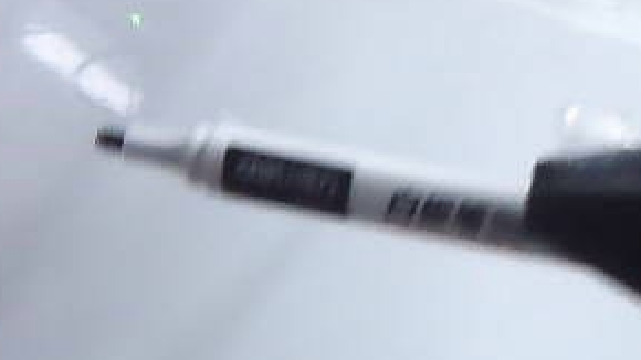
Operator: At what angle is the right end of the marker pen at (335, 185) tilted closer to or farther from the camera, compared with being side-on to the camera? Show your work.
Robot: Ends: right (551, 231); left (98, 134)
Axis, left to right (right, down, forward): (0.96, 0.20, -0.20)
Result: closer by 11 degrees
